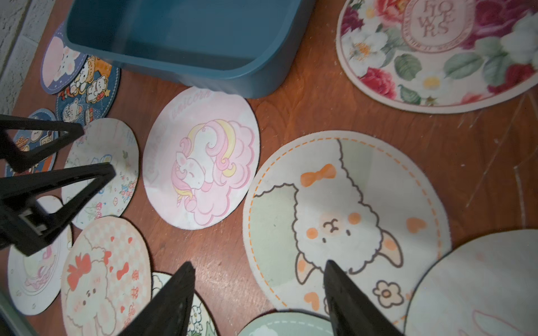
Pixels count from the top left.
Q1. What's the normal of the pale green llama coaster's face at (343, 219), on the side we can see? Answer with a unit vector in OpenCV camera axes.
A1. x=-0.28, y=-0.14, z=-0.95

